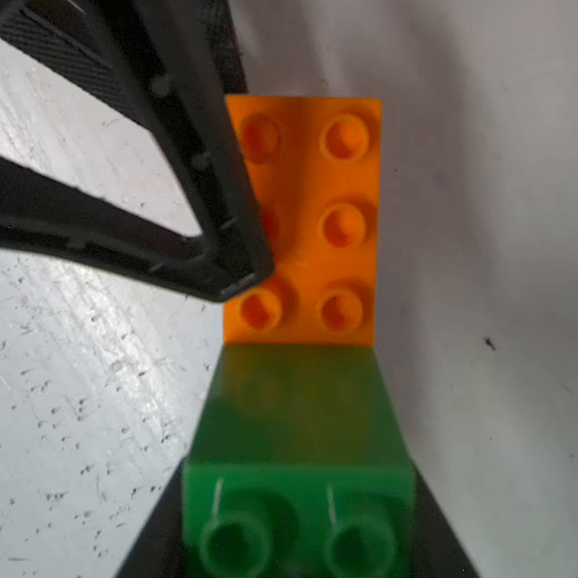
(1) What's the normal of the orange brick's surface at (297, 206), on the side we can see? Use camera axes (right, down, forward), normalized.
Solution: [0.01, 0.27, -0.96]
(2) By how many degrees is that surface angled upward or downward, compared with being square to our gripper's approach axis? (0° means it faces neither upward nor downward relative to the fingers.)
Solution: 21 deg upward
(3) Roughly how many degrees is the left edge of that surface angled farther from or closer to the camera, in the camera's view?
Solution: 1 deg closer to the camera
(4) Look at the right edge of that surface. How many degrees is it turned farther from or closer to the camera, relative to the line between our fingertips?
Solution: 1 deg farther from the camera
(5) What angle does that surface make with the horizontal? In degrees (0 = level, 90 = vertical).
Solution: 5 deg
